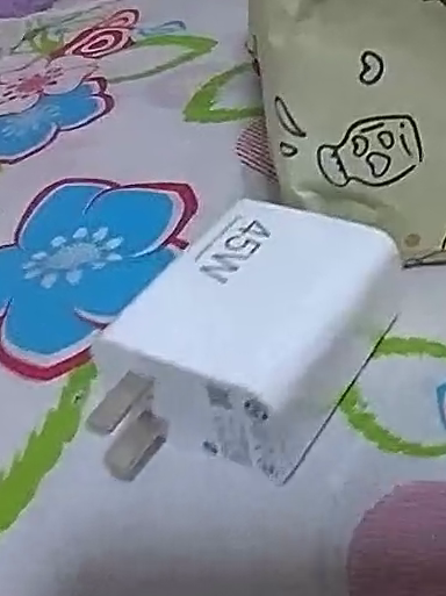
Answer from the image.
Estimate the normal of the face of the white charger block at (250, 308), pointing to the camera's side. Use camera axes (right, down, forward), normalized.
(-0.11, -0.75, -0.65)
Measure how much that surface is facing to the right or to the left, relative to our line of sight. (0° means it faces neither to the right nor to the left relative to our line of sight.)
left by 7 deg
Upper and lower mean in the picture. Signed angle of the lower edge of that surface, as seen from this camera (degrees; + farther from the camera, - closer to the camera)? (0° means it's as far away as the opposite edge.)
-48
